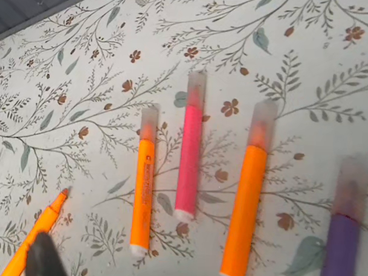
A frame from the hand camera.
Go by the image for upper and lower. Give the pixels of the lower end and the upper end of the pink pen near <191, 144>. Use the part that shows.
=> <184, 221> and <198, 70>
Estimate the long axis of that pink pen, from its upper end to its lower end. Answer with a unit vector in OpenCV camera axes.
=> x=-0.13, y=0.89, z=-0.44
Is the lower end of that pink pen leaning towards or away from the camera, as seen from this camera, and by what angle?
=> Towards by 26°
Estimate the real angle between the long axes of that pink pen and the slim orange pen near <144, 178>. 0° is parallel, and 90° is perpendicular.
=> 5°
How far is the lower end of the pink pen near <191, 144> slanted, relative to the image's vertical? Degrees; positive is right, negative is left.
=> -5
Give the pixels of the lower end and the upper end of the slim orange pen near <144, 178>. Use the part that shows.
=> <138, 257> and <150, 106>
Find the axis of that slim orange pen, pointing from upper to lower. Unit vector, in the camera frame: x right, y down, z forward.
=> x=-0.06, y=0.88, z=-0.48
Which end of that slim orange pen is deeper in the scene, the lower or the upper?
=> Upper
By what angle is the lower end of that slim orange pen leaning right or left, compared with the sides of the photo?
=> Left by 5°
